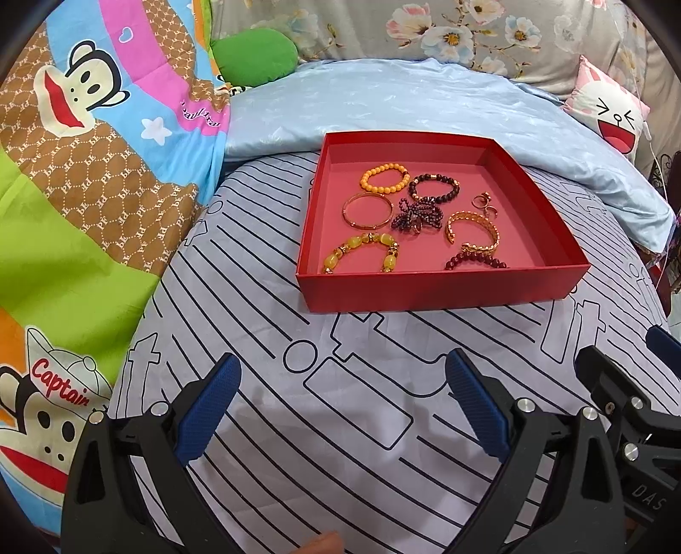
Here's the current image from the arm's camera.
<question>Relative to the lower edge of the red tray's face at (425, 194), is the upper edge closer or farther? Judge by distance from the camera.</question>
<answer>Farther.</answer>
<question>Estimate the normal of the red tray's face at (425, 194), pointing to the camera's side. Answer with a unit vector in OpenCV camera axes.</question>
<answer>(-0.09, -0.60, -0.80)</answer>
